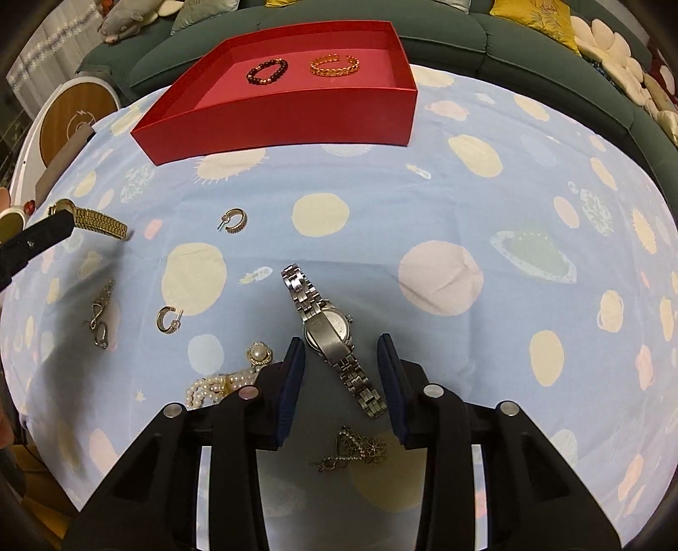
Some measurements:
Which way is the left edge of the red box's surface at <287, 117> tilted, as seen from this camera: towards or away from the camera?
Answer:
Away.
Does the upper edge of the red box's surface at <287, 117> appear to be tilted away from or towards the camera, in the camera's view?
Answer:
Towards.
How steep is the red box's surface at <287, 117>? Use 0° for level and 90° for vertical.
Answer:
90 degrees.
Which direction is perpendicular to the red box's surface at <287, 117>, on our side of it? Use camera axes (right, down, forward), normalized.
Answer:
x=-0.09, y=0.93, z=-0.36
